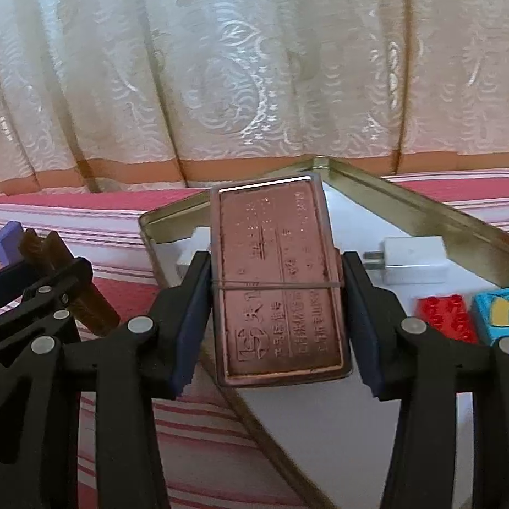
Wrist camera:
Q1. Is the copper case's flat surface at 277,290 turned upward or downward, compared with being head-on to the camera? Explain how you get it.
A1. Normal (right, down, forward): x=-0.15, y=-0.37, z=-0.92
Result: up

